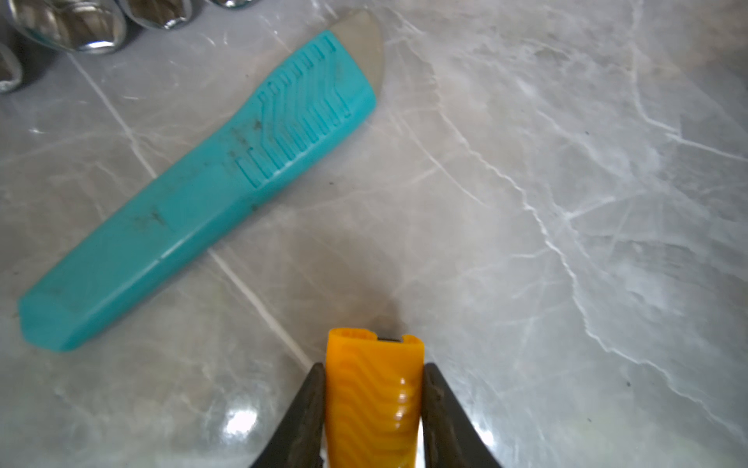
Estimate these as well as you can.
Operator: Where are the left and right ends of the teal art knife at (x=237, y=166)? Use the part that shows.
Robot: (x=34, y=344) and (x=384, y=37)
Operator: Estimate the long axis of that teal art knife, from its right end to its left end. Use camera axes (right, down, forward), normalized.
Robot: (-0.74, 0.66, -0.08)
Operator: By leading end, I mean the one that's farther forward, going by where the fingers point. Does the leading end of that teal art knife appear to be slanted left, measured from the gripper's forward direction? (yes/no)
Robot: No
